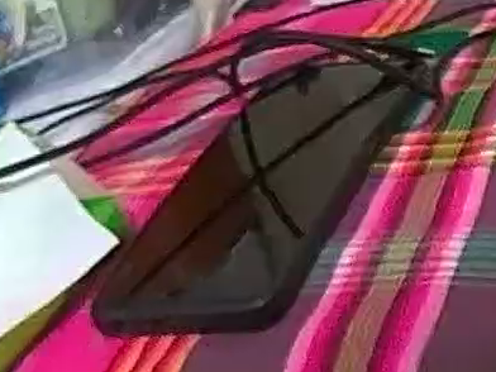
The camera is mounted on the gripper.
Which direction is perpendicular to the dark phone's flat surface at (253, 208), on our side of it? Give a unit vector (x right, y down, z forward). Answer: x=-0.28, y=-0.84, z=-0.46
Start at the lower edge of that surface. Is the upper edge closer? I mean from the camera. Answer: no
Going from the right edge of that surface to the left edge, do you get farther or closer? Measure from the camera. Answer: farther
